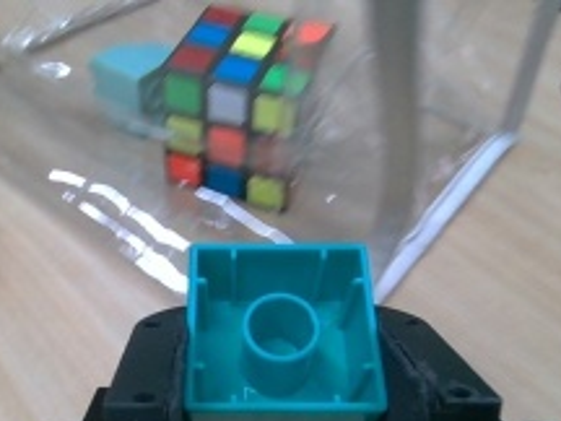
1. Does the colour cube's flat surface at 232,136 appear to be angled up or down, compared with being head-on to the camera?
Down.
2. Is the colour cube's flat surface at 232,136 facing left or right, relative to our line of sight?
Left.
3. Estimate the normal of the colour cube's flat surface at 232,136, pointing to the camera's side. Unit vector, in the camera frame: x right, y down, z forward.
x=-0.28, y=0.65, z=-0.71
